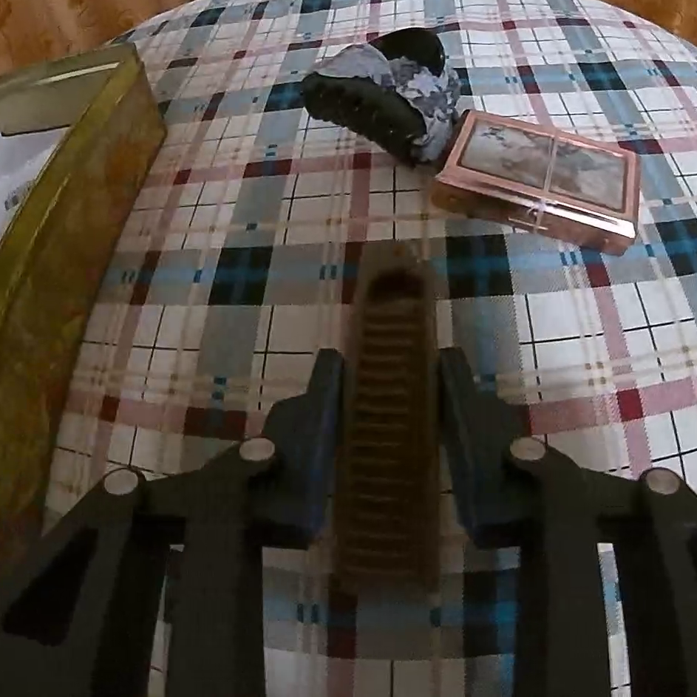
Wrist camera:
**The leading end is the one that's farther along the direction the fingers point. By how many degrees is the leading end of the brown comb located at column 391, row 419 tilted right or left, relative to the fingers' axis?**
3 degrees right

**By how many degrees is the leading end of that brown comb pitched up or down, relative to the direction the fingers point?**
36 degrees up

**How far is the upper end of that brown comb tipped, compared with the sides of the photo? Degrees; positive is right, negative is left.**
2

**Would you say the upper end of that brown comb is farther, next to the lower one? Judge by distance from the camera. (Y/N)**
Y

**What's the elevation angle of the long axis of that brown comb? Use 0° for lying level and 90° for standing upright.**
3 degrees

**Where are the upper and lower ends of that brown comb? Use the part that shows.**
column 397, row 241 and column 384, row 593

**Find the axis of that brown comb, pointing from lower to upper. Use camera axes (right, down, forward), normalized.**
[0.08, -0.90, 0.43]

